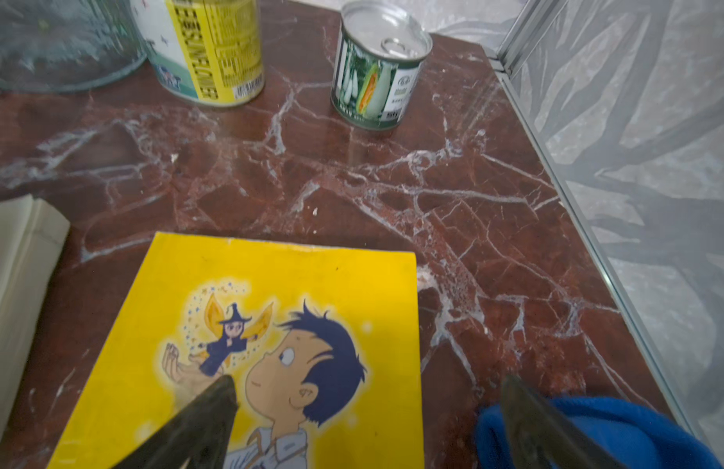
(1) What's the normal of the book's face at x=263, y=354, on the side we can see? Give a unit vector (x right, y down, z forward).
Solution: x=0.16, y=-0.45, z=-0.88
